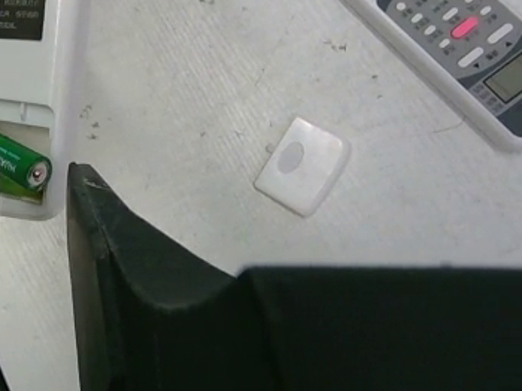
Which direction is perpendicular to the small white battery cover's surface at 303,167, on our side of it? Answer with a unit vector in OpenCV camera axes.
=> (0.06, -0.09, -0.99)
